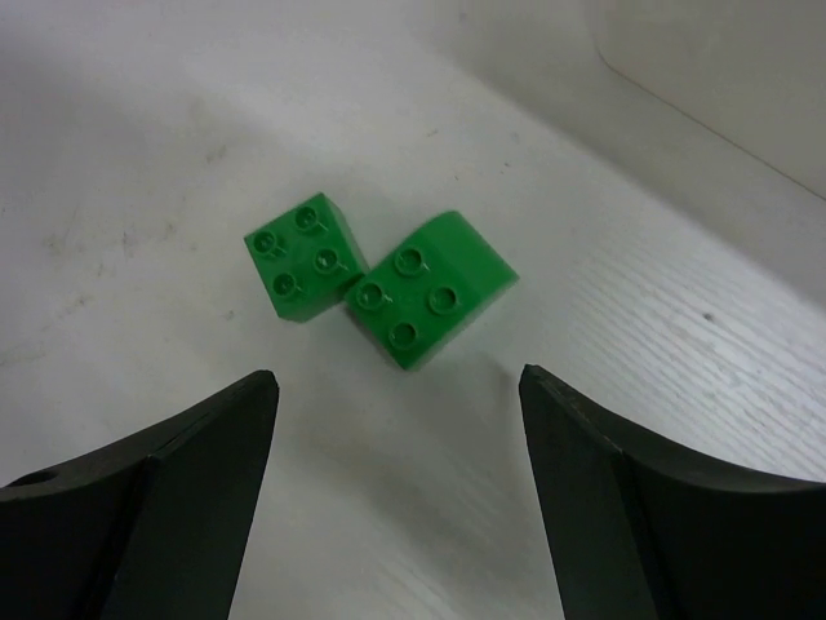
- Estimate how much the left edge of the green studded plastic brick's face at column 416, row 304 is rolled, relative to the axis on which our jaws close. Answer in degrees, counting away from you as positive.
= 10
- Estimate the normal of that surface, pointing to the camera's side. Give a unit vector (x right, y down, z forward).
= [-0.19, -0.09, -0.98]
